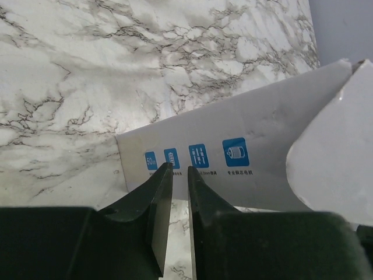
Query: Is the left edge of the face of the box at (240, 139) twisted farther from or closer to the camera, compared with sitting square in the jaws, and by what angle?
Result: 48 degrees farther
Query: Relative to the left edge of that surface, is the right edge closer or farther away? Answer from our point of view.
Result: closer
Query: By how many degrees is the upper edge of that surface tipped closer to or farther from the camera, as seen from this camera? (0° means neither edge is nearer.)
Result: 14 degrees closer
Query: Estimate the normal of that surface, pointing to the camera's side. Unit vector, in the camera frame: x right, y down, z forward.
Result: (-0.75, 0.19, -0.63)
